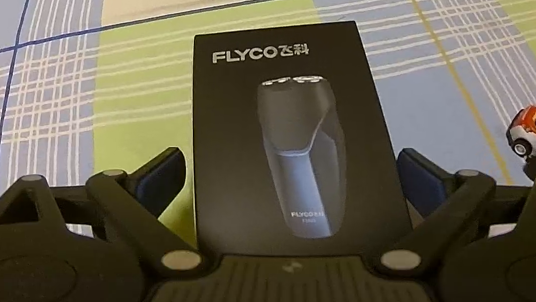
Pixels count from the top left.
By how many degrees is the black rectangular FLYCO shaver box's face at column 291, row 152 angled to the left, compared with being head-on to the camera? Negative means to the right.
1
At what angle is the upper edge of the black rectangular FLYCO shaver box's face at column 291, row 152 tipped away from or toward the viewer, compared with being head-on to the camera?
22° away
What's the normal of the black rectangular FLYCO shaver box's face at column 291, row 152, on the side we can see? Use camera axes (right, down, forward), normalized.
(-0.08, -0.37, -0.93)
